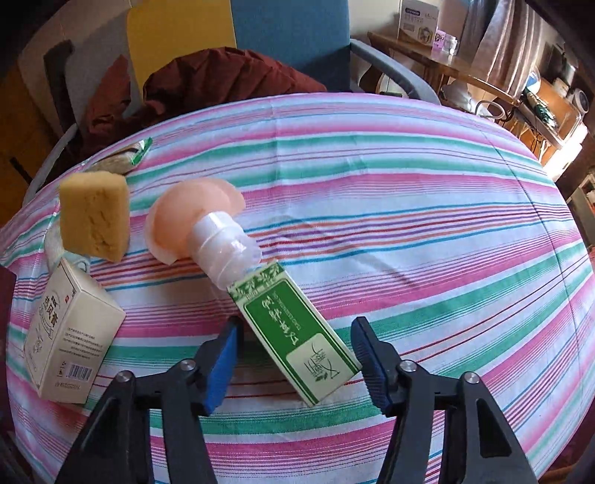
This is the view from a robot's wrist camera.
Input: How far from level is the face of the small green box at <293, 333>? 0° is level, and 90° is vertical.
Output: 3 degrees
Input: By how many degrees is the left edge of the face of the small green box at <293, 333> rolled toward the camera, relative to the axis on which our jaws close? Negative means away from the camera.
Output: -4
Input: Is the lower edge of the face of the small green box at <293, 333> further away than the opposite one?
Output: No
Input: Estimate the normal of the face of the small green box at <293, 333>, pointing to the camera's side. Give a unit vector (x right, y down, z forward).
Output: (-0.06, -0.53, -0.85)
